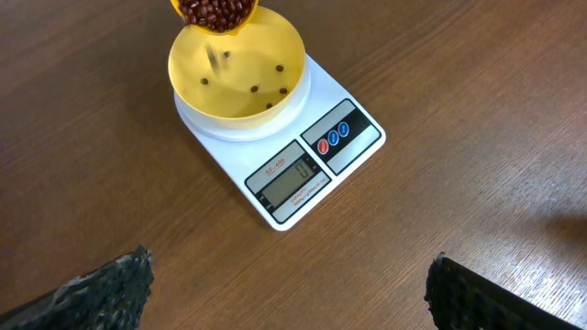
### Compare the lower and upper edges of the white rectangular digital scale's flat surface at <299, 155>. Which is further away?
The upper edge

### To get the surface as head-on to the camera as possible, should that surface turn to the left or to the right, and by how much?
Turn it to the left by 5 deg

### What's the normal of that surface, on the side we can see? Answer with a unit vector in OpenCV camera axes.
[0.07, -0.24, -0.97]

